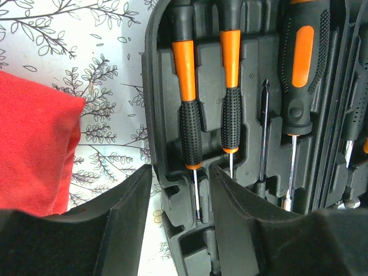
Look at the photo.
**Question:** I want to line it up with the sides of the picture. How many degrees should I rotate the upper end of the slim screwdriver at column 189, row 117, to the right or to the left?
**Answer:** Turn it 5° right

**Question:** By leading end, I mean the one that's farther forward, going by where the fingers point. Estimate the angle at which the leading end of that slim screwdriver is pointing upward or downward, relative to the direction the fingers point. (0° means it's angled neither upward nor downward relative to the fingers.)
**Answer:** 64° up

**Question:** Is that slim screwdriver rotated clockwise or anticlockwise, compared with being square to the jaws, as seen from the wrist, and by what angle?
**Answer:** 6° anticlockwise

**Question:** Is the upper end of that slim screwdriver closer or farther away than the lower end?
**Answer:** Closer

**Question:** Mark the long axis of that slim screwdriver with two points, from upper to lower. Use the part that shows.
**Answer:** column 179, row 5 and column 198, row 219

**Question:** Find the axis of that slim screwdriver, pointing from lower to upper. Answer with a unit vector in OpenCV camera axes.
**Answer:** [-0.09, -0.91, -0.40]

